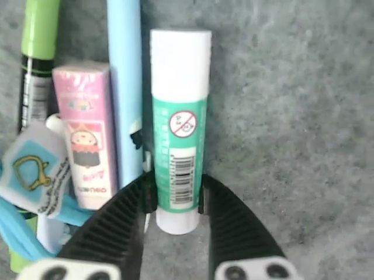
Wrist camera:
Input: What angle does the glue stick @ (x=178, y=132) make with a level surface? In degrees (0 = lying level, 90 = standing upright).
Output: 3 degrees.
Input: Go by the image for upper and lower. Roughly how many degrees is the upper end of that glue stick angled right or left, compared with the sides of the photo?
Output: 0 degrees.
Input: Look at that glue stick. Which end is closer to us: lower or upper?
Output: Upper.
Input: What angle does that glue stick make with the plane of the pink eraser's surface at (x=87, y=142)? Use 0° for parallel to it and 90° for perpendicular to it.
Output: 0 degrees.
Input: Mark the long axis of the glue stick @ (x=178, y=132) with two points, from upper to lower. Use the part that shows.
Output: (x=178, y=29) and (x=178, y=234)
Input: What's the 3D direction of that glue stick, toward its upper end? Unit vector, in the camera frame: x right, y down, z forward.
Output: [0.02, -0.88, -0.47]
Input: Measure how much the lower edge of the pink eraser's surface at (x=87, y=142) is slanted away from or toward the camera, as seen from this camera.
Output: Away by 31 degrees.
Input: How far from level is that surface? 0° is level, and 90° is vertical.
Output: 4 degrees.
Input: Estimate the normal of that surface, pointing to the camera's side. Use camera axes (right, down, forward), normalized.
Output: [0.00, 0.48, -0.88]
